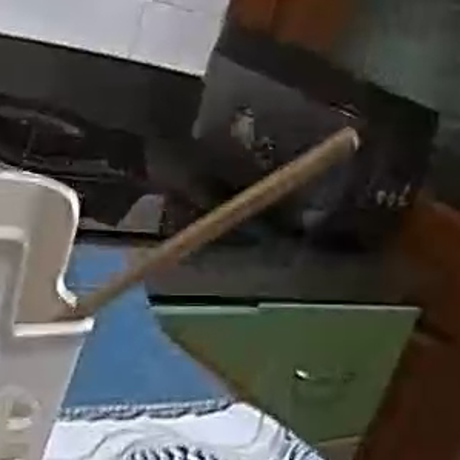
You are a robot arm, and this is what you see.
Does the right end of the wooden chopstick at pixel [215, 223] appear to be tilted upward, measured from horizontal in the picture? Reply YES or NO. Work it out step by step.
Ends: right [360, 135]; left [70, 313]
Result: YES

